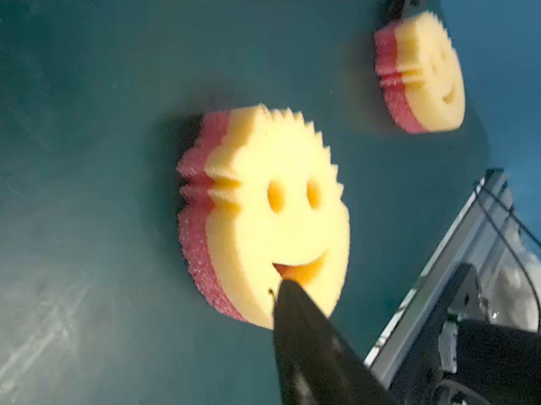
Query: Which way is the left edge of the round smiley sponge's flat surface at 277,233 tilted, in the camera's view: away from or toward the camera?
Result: toward the camera
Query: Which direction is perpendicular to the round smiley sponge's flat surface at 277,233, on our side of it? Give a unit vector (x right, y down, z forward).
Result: (0.81, 0.03, -0.59)
